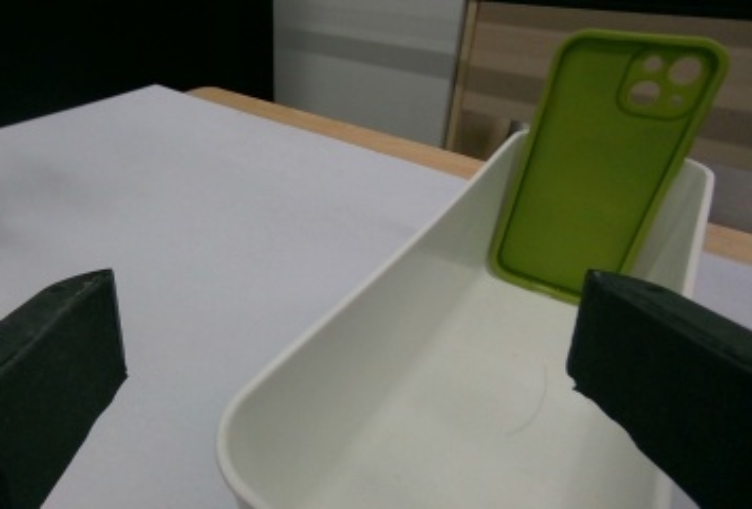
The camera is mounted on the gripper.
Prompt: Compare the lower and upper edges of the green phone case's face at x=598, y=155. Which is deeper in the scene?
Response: Lower.

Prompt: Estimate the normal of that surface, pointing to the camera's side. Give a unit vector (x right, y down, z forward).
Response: x=-0.40, y=0.35, z=-0.85

